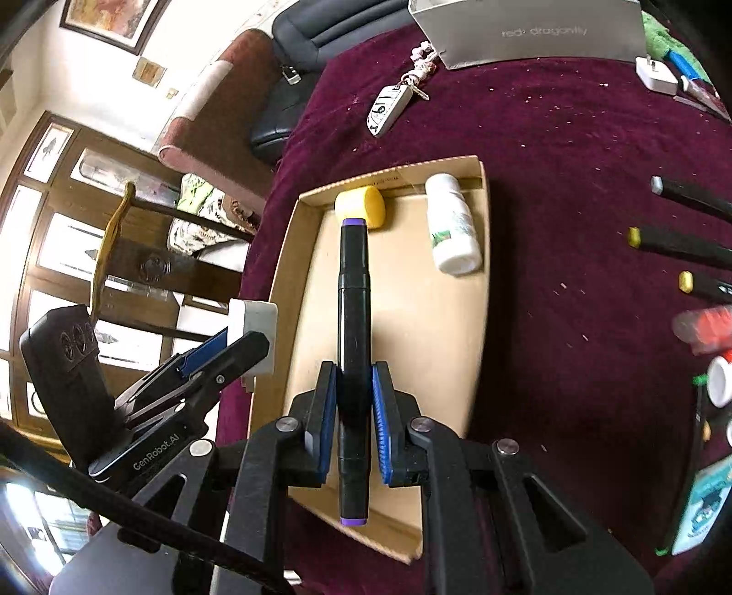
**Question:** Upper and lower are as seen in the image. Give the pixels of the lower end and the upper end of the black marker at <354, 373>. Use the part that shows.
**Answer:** <355, 526> and <352, 218>

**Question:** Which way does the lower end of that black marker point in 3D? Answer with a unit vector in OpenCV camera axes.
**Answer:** (0.02, 0.98, -0.21)

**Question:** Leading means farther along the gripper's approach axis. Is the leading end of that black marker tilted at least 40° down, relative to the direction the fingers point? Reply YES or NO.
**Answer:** NO

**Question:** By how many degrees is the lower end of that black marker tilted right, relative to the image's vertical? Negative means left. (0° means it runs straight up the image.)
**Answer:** 1

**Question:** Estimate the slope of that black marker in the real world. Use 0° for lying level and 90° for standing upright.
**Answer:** 4°.

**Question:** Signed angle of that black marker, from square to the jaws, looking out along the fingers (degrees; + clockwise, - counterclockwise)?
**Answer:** -1

